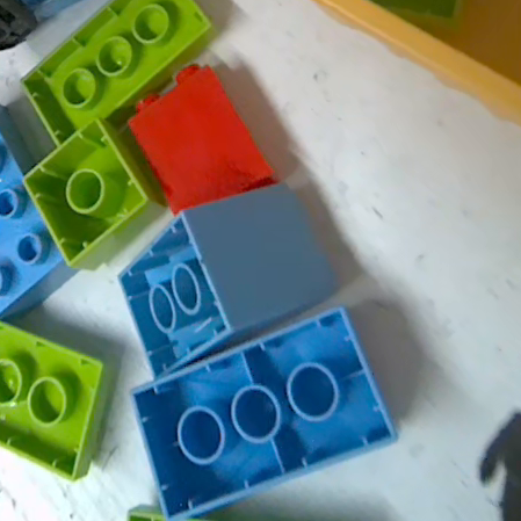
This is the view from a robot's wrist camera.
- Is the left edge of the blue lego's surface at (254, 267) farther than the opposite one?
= no
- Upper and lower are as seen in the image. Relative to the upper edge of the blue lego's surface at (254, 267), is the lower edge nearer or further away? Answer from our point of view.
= nearer
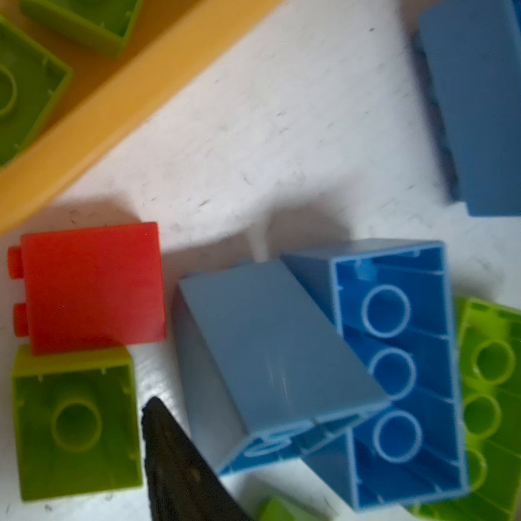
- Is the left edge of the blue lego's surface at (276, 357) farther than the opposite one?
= no
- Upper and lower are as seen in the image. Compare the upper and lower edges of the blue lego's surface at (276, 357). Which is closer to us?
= the lower edge
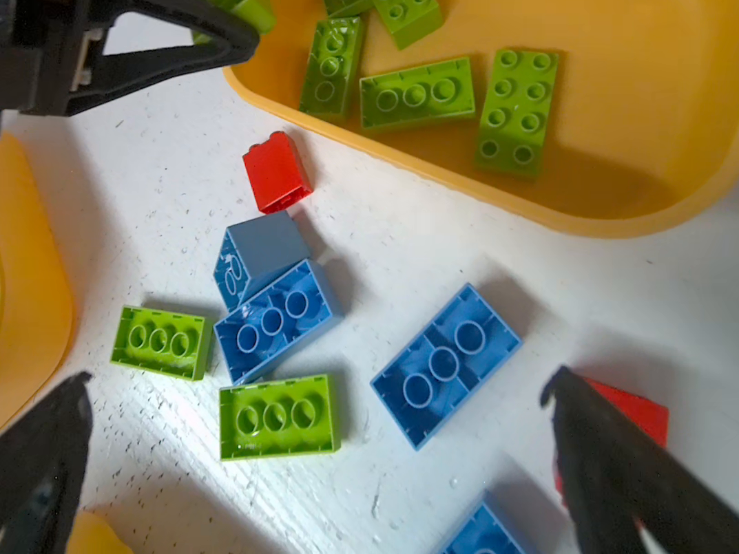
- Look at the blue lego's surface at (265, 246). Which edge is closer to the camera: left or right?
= the left edge
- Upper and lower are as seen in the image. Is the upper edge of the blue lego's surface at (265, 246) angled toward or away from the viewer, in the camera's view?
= away from the viewer
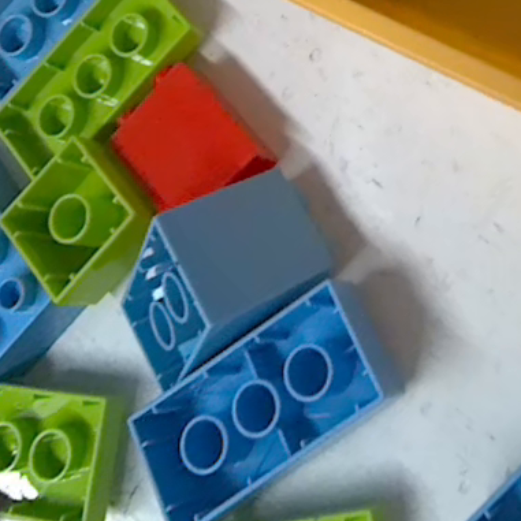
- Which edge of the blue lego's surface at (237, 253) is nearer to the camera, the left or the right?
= the left edge
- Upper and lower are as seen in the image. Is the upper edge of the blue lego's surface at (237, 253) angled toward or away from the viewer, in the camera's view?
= away from the viewer
